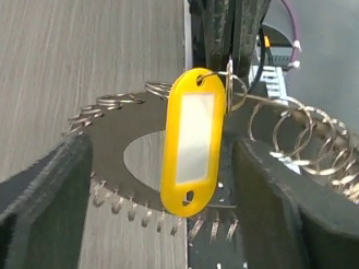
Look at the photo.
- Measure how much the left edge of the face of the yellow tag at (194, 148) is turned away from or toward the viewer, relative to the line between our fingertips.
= toward the viewer by 21 degrees
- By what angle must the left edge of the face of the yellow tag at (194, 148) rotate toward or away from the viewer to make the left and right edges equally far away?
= turn it away from the viewer by 27 degrees
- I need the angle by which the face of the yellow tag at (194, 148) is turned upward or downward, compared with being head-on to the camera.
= downward by 24 degrees
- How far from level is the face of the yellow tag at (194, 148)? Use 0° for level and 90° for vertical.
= 52 degrees
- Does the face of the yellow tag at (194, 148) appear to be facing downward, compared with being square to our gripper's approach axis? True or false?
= false
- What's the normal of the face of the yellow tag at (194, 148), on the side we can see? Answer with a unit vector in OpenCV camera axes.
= x=0.40, y=0.34, z=-0.85
